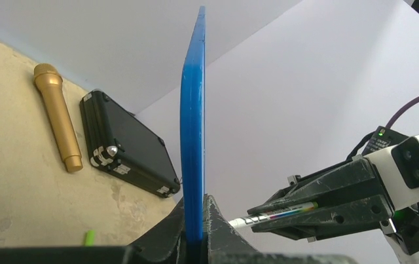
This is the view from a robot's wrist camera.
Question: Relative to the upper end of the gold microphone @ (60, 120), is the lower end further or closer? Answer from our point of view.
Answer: closer

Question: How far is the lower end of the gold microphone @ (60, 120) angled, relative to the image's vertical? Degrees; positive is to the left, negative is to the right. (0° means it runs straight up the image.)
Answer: -17

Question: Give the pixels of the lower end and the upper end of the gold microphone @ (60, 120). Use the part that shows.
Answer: (75, 171) and (43, 64)

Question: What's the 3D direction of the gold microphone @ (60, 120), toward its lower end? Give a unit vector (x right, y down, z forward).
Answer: [0.41, 0.84, -0.36]

